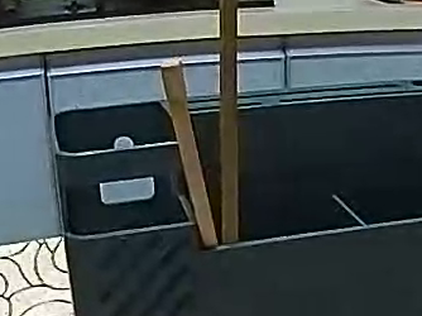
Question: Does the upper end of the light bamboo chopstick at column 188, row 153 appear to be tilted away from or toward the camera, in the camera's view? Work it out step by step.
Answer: Ends: upper column 168, row 60; lower column 210, row 247
Axis, lower to upper (right, down, forward): (-0.16, -0.77, -0.62)
Result: Toward

